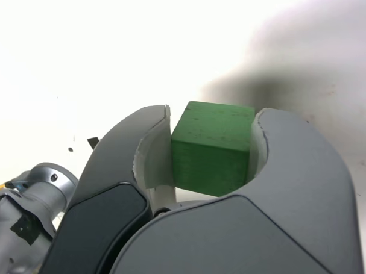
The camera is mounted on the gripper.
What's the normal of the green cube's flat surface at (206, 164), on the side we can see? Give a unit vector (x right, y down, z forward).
(-0.27, 0.53, -0.81)
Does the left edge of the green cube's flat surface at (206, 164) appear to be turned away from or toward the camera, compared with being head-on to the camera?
Away from the camera
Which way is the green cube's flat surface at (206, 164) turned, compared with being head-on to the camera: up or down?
Down
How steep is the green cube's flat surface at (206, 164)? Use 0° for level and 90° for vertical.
5°
